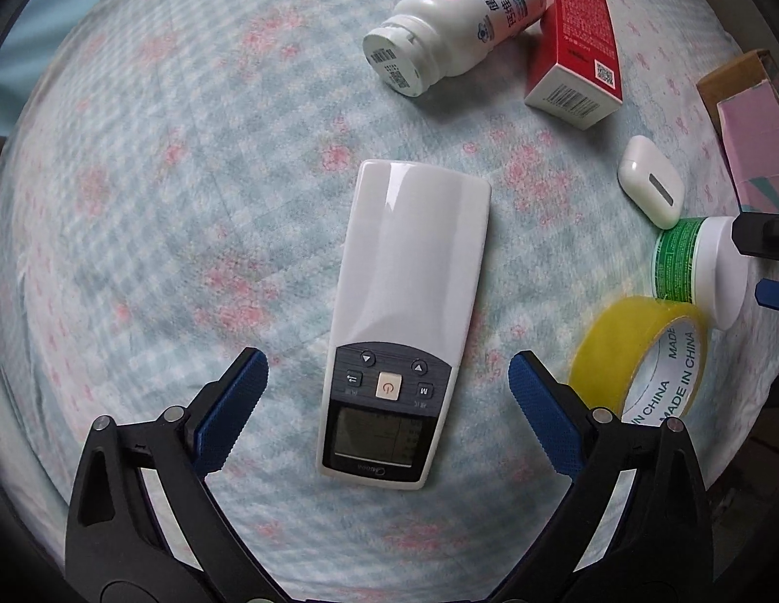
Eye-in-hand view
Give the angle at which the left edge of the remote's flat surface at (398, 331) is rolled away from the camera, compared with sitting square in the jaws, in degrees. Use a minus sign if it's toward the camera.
1
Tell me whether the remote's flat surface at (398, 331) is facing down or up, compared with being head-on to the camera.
down
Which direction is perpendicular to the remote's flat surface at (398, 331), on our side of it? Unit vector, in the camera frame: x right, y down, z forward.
(-0.01, 0.15, -0.99)
